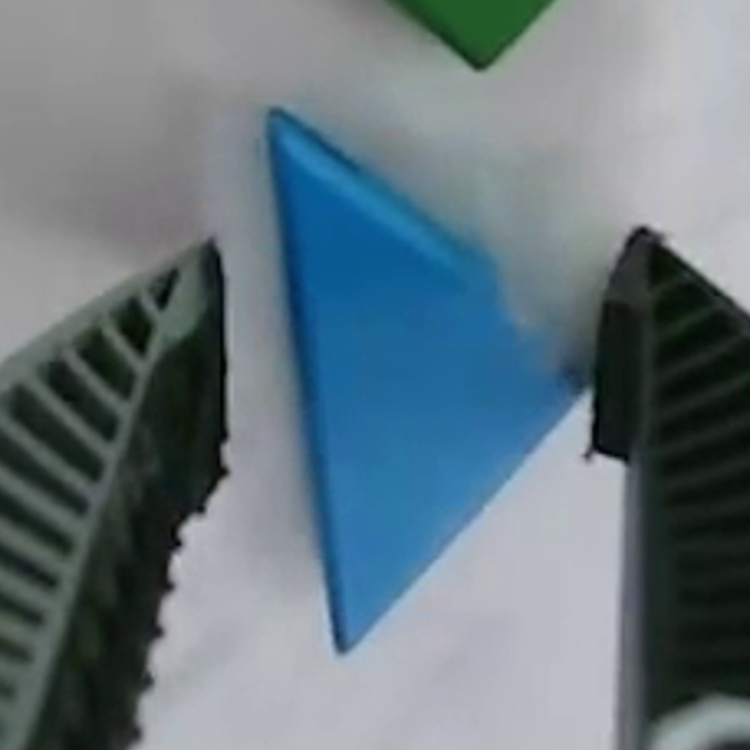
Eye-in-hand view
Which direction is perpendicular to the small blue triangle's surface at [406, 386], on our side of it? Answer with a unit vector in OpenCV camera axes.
x=0.18, y=0.45, z=-0.88
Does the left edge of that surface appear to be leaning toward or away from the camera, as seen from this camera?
toward
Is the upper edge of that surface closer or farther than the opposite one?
closer
